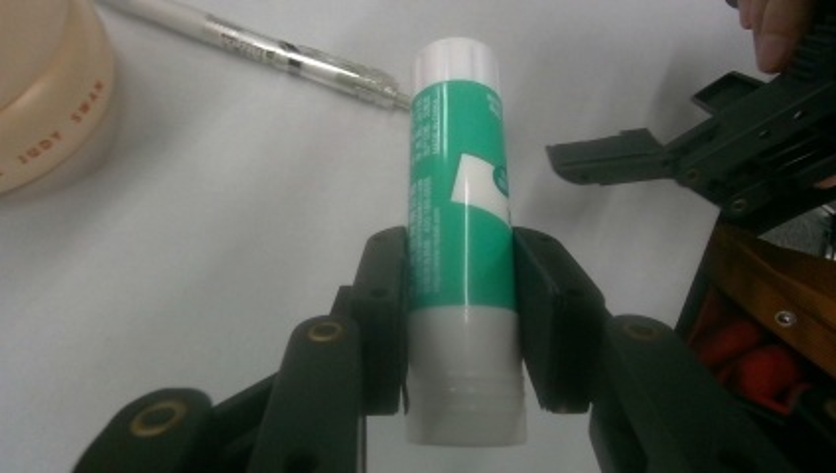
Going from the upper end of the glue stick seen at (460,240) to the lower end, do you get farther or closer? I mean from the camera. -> Closer.
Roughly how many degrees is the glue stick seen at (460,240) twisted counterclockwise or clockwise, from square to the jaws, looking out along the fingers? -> 0 degrees.
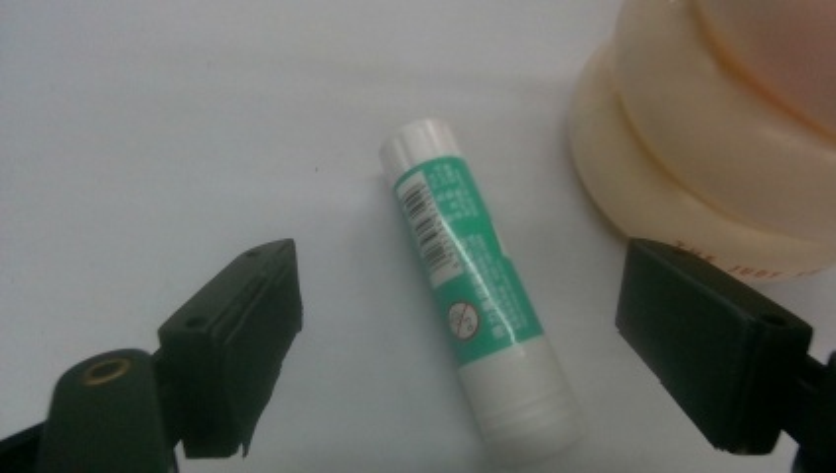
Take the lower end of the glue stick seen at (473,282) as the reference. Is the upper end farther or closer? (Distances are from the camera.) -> Farther.
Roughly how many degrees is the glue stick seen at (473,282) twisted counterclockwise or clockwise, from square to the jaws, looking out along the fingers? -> 24 degrees counterclockwise.
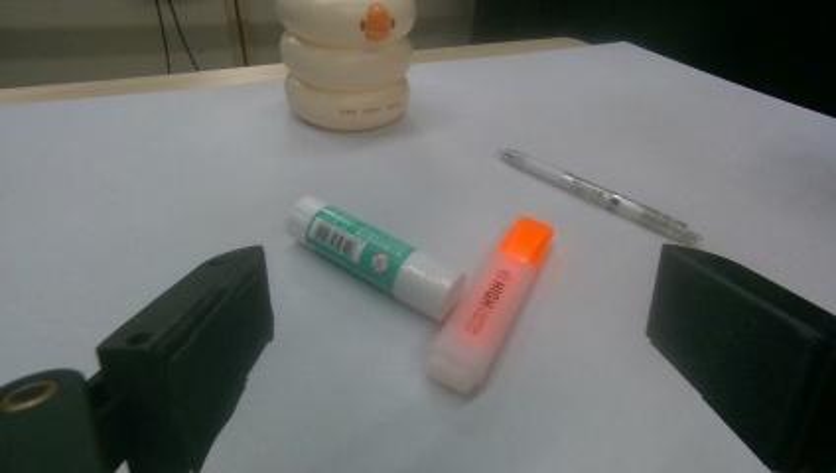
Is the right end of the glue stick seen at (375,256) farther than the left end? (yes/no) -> No.
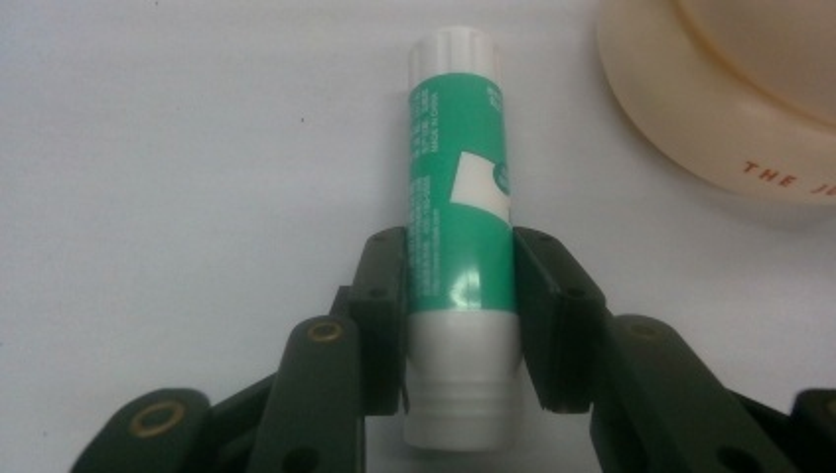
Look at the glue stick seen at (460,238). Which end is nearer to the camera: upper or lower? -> Lower.
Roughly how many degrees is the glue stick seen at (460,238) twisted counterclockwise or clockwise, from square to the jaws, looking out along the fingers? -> 1 degree counterclockwise.
